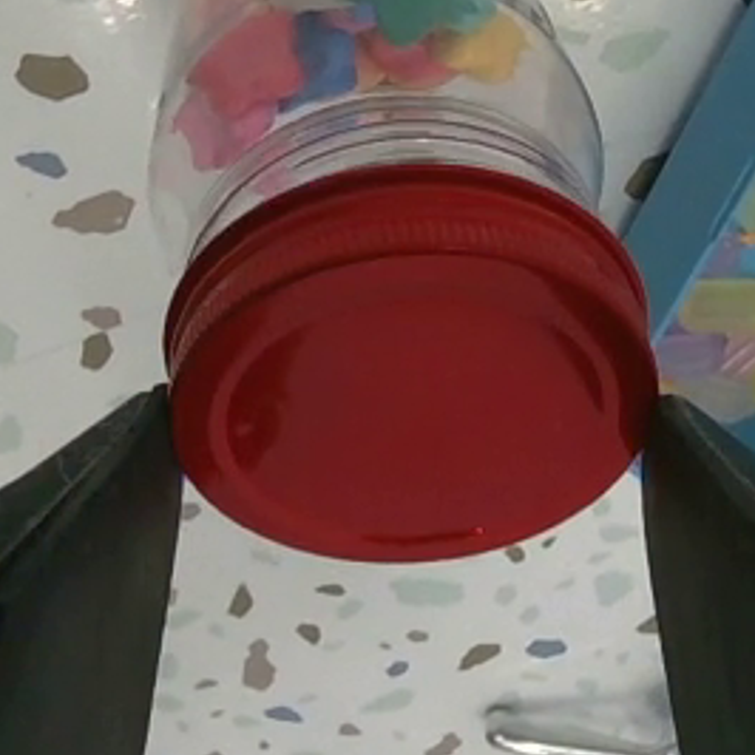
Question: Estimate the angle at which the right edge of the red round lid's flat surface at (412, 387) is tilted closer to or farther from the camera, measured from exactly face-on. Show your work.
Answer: Normal (right, down, forward): [0.07, 0.67, -0.74]
Result: Farther by 7°.

